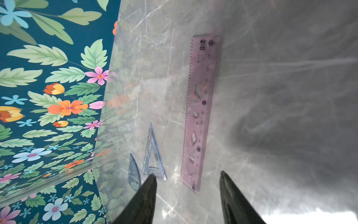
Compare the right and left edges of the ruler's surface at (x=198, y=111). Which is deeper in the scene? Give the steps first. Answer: Normal (right, down, forward): [-0.71, 0.18, -0.68]
Result: Left.
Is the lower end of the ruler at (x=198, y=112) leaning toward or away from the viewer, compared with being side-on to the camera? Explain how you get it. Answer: Ends: lower (x=189, y=191); upper (x=206, y=35)
Axis, upper to lower (right, down, forward): [-0.06, 0.95, 0.32]
Result: Away.
